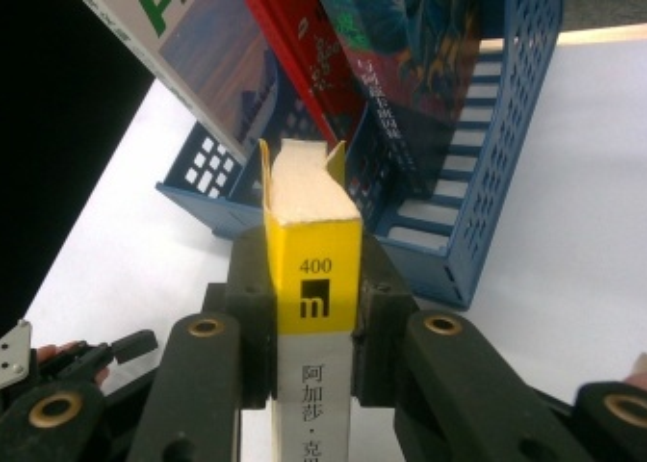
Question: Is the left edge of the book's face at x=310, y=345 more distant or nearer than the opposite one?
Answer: Nearer

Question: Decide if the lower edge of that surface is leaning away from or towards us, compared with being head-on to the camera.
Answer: Away

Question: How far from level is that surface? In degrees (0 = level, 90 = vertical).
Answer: 54 degrees

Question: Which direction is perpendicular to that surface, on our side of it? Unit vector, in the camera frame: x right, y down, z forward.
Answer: (0.20, 0.27, -0.94)

